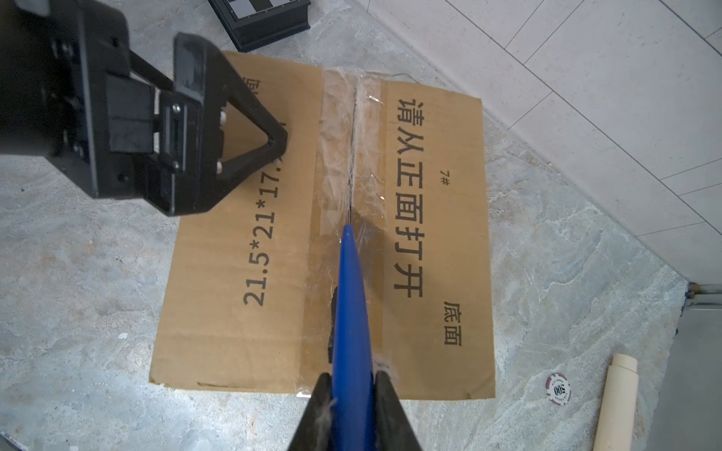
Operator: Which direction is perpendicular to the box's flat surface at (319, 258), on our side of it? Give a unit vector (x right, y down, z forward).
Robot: [0.20, -0.24, -0.95]
